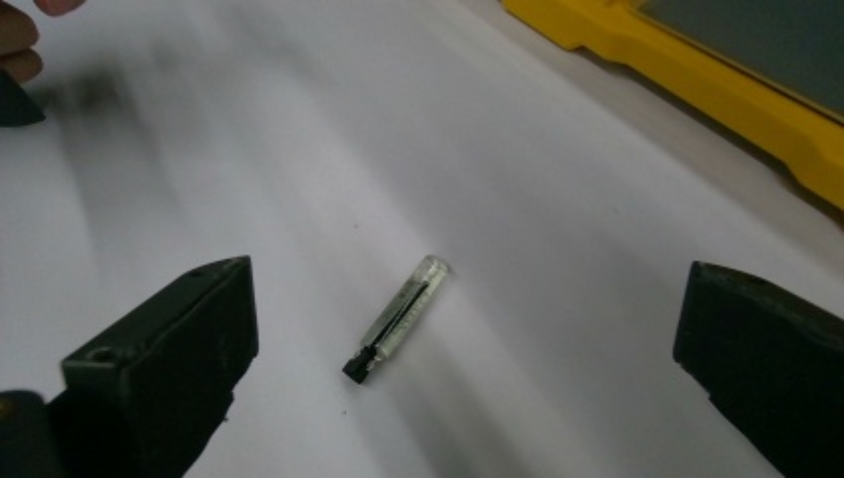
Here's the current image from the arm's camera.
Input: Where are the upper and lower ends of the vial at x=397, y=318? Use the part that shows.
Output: x=440, y=259 and x=353, y=379
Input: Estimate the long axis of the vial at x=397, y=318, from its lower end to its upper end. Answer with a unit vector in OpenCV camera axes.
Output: x=0.56, y=-0.74, z=0.36
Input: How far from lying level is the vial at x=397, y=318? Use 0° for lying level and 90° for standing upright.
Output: 1 degree.
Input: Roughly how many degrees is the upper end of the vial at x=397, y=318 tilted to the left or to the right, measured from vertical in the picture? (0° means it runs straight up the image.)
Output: 36 degrees right.
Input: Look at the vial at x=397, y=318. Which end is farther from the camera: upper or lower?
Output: Upper.
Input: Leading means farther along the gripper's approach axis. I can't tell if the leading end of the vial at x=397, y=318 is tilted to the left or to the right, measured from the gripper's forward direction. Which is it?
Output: Right.
